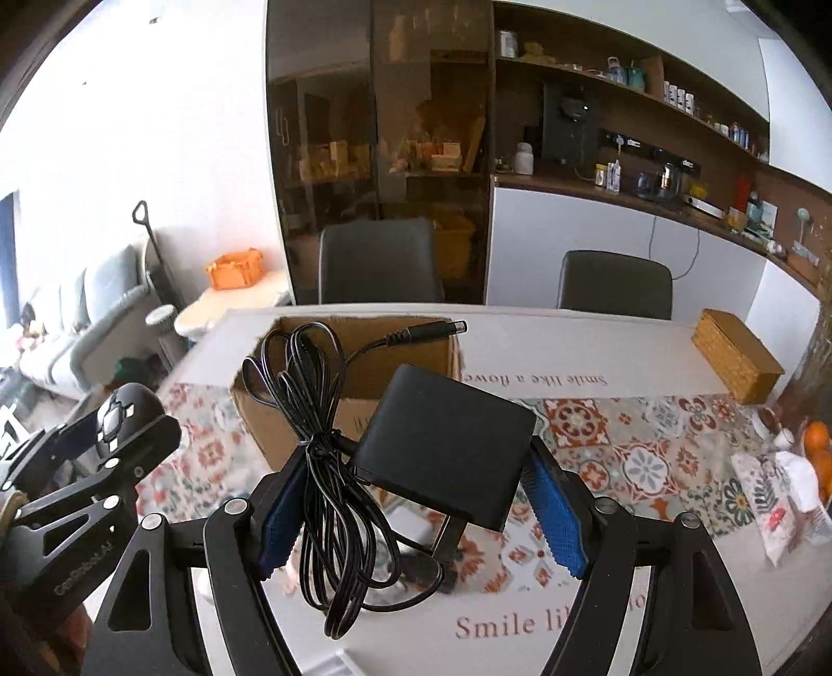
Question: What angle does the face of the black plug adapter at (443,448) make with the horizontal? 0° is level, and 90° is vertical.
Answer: 24 degrees.

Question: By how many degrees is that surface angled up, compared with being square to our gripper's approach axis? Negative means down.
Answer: 43

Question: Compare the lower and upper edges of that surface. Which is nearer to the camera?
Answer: Lower.

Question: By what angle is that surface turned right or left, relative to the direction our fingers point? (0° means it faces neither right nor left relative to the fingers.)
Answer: 4 degrees right.

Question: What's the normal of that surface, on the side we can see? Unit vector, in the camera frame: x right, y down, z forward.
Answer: x=0.04, y=-0.53, z=-0.85

